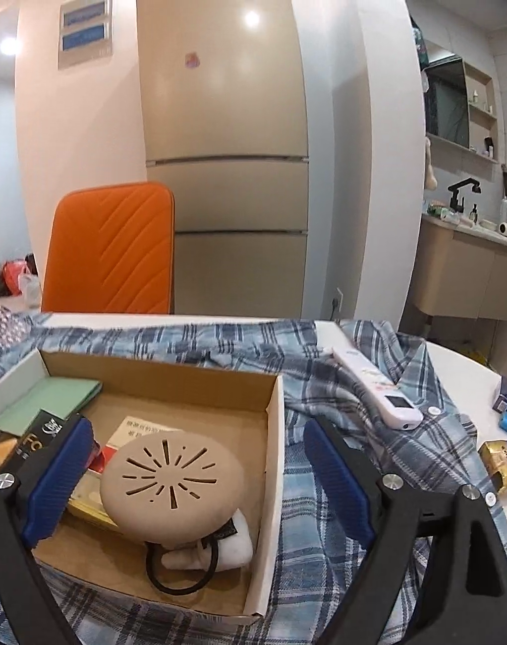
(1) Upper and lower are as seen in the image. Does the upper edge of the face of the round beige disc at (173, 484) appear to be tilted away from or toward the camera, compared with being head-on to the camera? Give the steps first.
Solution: Normal (right, down, forward): (-0.02, -0.93, -0.38)
Result: away
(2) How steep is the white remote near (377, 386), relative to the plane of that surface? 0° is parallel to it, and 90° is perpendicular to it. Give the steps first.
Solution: Ends: upper (339, 343); lower (413, 430)
Axis, lower to upper (right, down, forward): (-0.15, -0.34, 0.93)
Other normal: (-0.02, -0.93, -0.38)
Result: 2°
